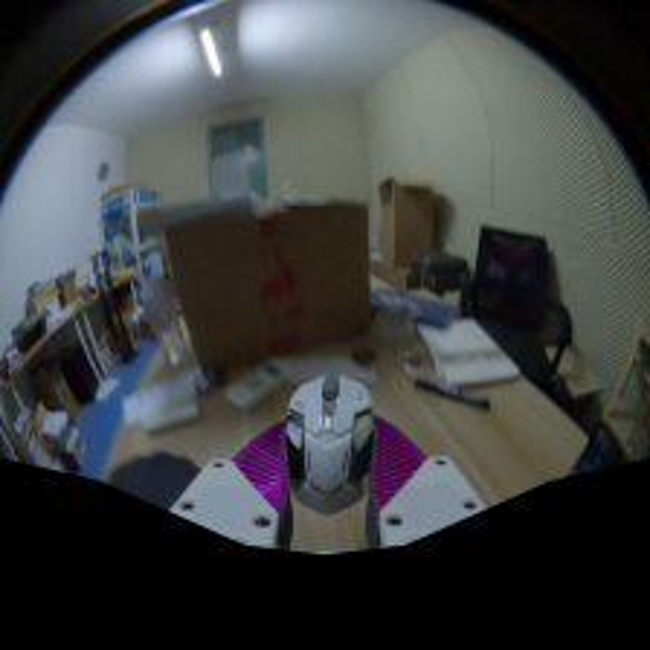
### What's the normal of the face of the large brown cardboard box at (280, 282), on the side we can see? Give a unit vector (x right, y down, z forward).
[0.36, 0.38, -0.85]

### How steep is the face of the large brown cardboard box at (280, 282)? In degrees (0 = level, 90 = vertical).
89 degrees

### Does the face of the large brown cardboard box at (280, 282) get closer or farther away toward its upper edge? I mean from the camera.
closer

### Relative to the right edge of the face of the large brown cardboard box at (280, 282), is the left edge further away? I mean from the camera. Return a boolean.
false

